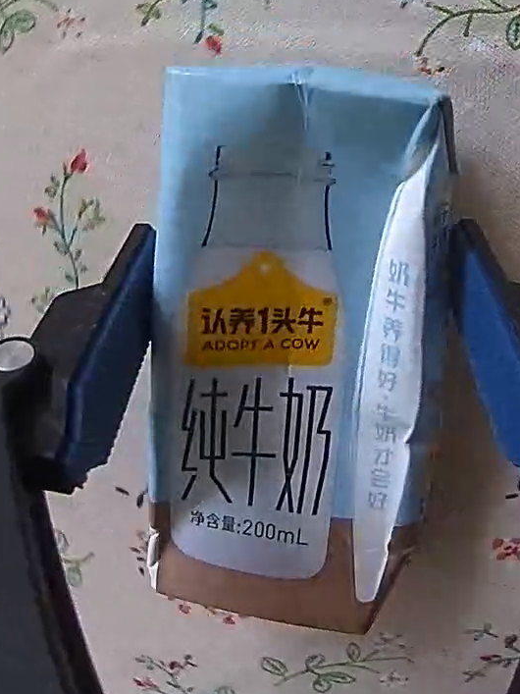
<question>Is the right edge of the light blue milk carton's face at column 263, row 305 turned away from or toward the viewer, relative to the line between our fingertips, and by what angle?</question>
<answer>4° toward</answer>
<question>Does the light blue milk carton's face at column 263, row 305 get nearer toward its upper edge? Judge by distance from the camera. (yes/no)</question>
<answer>Yes</answer>
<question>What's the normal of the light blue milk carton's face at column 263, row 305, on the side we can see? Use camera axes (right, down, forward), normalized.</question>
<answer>x=-0.14, y=0.25, z=-0.96</answer>
